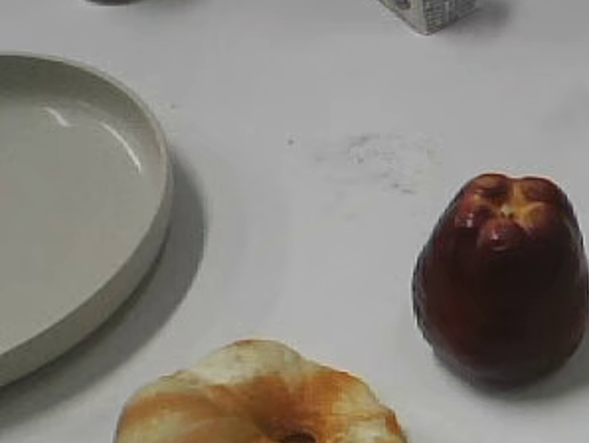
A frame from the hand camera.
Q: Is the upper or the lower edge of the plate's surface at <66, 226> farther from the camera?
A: Upper
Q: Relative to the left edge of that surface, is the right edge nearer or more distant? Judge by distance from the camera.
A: Nearer
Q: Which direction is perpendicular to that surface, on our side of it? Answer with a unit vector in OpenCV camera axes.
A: x=-0.24, y=-0.67, z=-0.70
